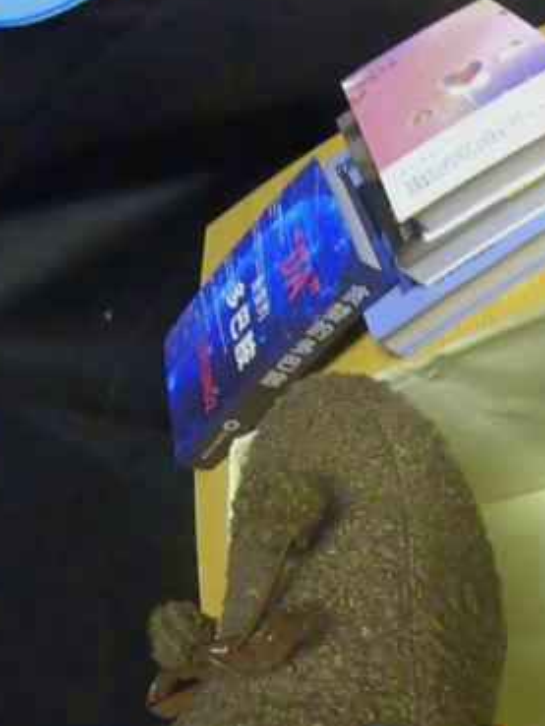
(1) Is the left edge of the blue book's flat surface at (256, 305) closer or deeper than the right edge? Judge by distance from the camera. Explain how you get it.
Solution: Normal (right, down, forward): [-0.82, -0.21, -0.53]
Result: Deeper.
